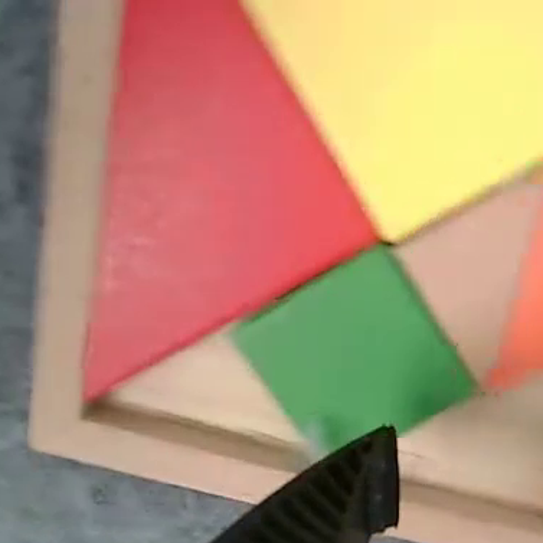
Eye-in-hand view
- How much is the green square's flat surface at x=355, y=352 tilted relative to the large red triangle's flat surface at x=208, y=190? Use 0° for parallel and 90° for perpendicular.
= 5 degrees
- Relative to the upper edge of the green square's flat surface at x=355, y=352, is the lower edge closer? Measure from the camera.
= No
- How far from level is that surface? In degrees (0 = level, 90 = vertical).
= 2 degrees
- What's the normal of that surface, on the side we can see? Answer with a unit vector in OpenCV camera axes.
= (-0.20, 0.26, -0.94)
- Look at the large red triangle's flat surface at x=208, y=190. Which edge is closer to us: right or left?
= Right
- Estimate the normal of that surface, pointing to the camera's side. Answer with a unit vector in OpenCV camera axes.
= (-0.25, 0.20, -0.95)
